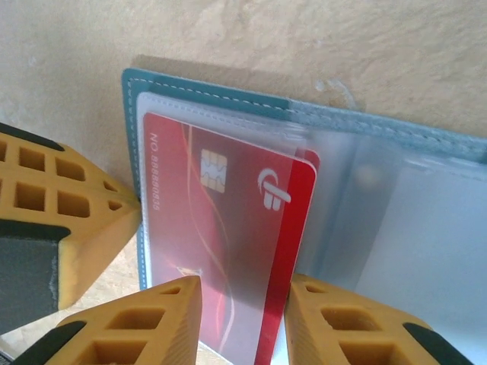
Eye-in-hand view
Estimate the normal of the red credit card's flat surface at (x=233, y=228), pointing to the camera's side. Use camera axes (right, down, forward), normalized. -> (-0.51, 0.34, -0.79)
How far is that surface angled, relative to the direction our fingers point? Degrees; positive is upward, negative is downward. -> 4
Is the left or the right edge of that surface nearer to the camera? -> The right edge.
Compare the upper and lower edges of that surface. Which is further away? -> The lower edge.
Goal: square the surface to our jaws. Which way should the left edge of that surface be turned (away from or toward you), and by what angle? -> Turn it toward me by 30°.
